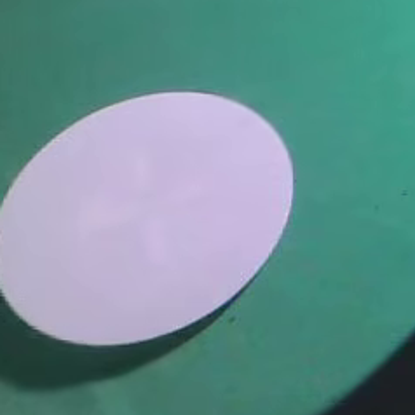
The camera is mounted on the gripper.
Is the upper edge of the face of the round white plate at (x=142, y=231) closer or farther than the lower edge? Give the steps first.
Normal (right, down, forward): x=-0.27, y=-0.48, z=-0.83
Result: farther

